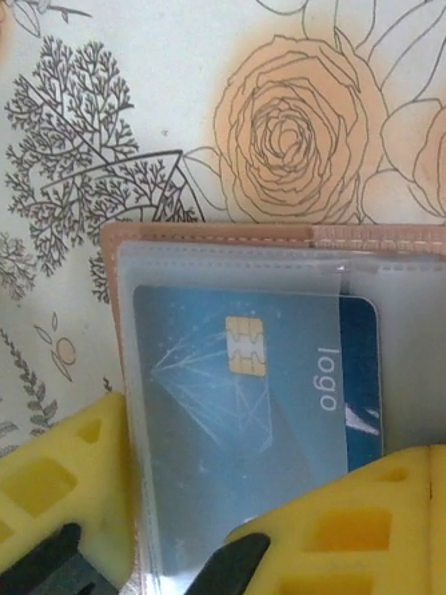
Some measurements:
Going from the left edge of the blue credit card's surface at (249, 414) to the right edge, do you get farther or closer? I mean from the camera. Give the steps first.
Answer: Normal (right, down, forward): [-0.61, 0.21, -0.76]
Result: Closer
